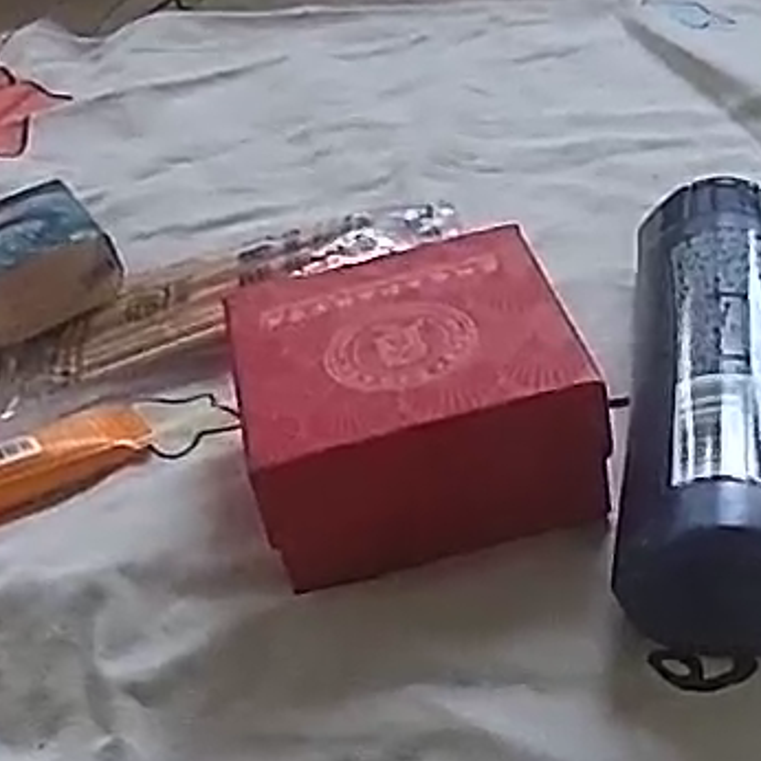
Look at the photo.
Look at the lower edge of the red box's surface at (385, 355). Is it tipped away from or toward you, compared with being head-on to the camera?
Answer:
Toward.
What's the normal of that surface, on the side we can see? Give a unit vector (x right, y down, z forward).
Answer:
[-0.19, -0.80, -0.57]
